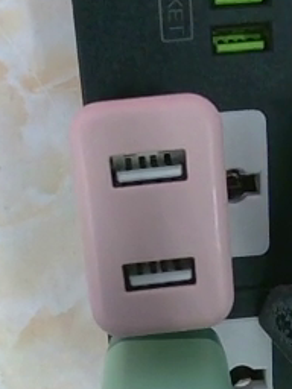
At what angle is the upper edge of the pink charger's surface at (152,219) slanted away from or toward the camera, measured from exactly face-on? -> 8° toward
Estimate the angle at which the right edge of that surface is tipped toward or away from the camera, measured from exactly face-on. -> 2° away
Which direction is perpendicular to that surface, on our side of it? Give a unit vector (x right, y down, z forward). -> x=0.03, y=0.10, z=-0.99
